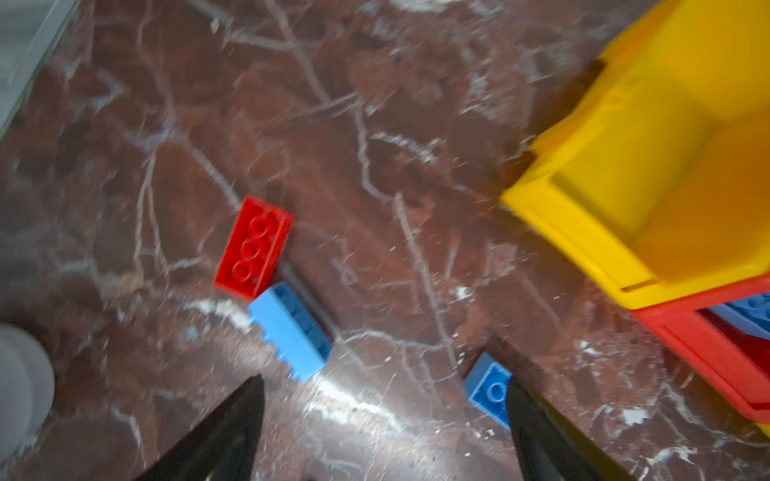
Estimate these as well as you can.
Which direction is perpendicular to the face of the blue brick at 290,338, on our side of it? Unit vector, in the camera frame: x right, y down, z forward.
(0.03, 0.00, -1.00)
